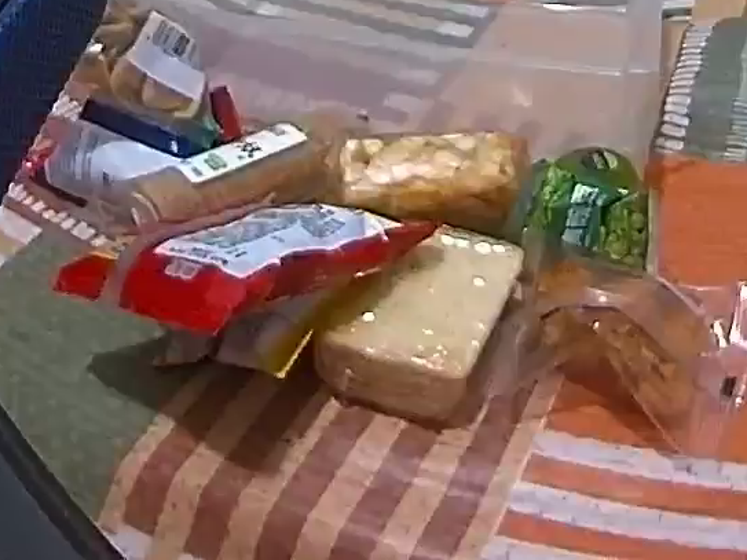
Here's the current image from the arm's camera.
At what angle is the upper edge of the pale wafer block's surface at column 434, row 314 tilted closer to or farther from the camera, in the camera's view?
Farther from the camera by 39 deg
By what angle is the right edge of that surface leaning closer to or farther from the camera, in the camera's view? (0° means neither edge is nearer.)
Farther from the camera by 4 deg
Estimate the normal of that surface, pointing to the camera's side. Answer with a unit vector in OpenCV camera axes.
[0.02, -0.66, -0.75]
